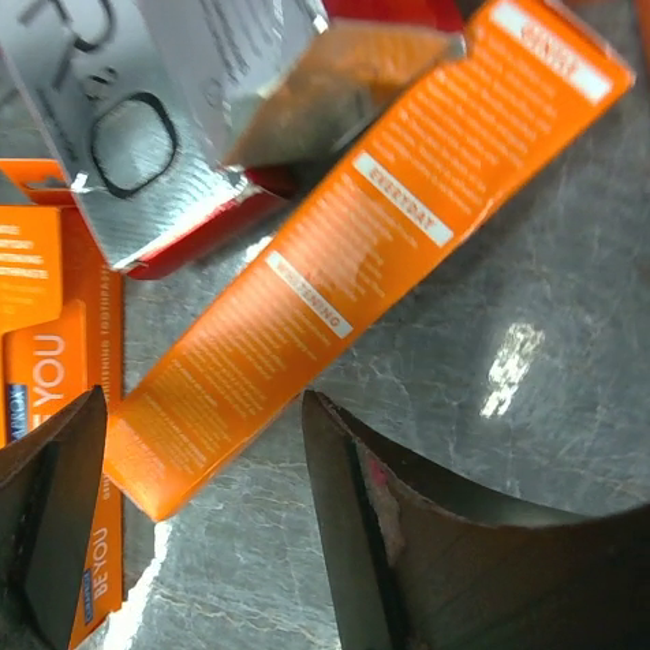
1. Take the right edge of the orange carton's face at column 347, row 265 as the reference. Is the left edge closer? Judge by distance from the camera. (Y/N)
N
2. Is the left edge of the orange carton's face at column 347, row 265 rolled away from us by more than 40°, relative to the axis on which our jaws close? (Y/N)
N
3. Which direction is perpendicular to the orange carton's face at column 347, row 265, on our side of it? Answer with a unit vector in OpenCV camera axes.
[-0.19, 0.16, -0.97]
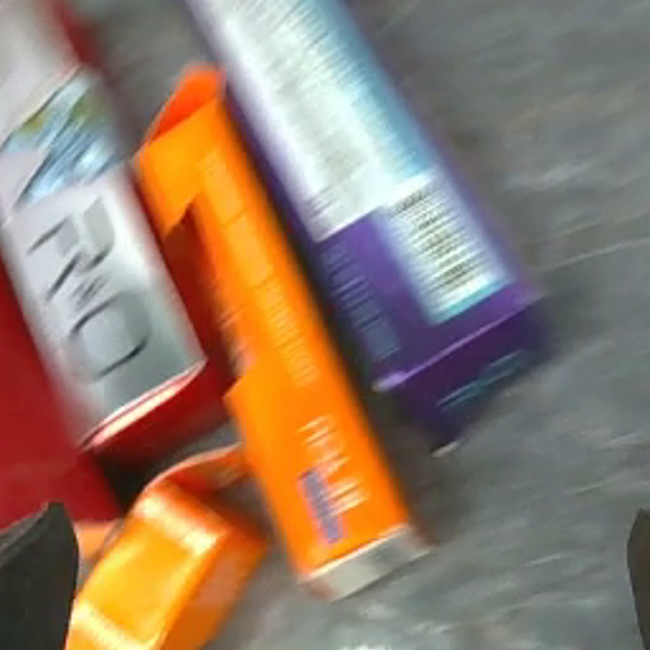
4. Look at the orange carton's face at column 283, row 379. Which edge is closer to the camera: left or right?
the right edge
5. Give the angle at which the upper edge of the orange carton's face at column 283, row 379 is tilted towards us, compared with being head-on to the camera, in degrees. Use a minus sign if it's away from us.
-16
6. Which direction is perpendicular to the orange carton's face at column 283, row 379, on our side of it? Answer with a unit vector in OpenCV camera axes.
[-0.38, -0.30, -0.88]
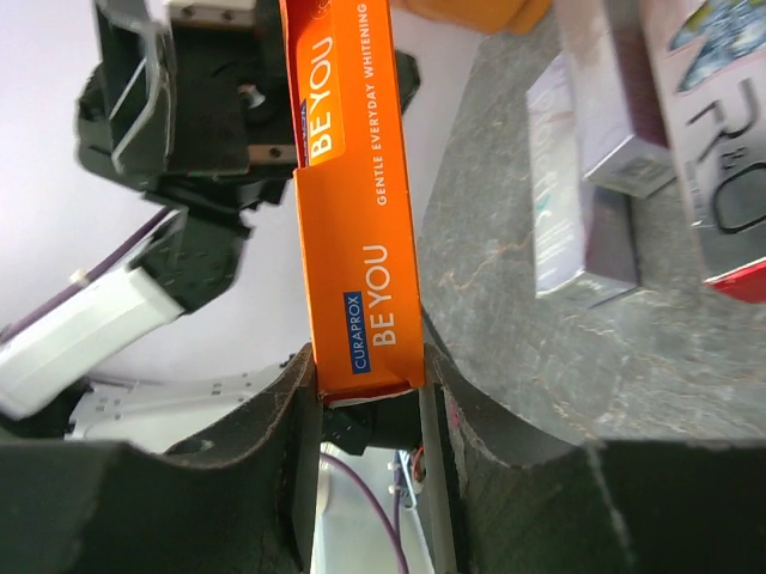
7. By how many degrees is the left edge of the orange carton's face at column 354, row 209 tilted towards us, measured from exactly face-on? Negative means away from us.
3
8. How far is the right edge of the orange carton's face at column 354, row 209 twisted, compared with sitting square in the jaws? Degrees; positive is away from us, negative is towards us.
6
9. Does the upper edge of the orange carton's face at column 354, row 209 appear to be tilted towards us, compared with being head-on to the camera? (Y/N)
N
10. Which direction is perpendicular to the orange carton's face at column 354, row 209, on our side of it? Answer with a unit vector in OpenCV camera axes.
[0.11, -0.08, -0.99]
